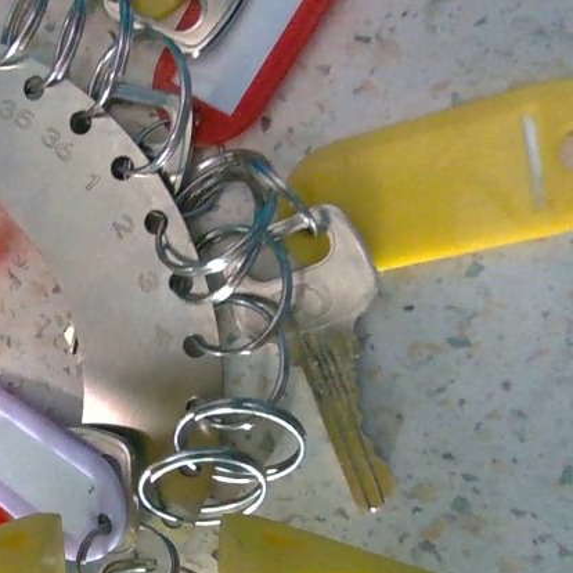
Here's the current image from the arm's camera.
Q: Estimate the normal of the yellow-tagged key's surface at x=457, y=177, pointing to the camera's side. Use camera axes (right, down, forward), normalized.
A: x=-0.08, y=0.04, z=-1.00
